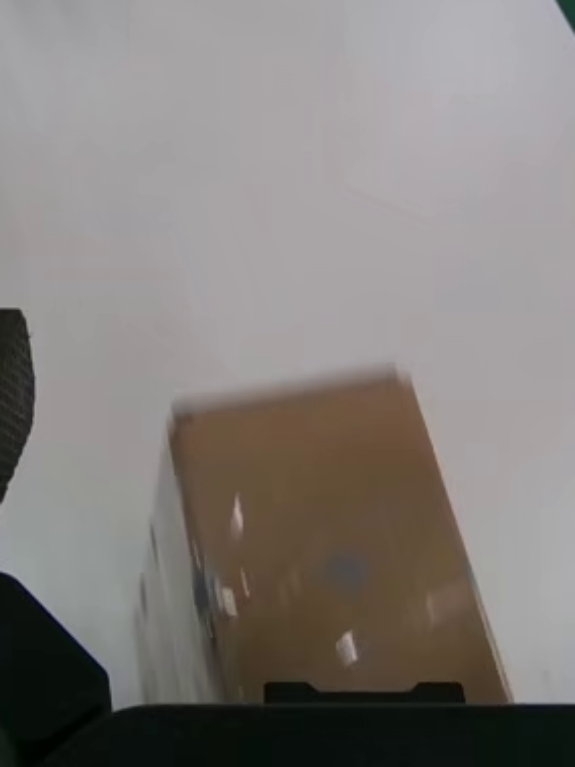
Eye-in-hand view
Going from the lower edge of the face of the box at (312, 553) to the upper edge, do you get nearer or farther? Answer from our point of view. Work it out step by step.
Normal (right, down, forward): (0.11, -0.38, -0.92)
Result: Farther
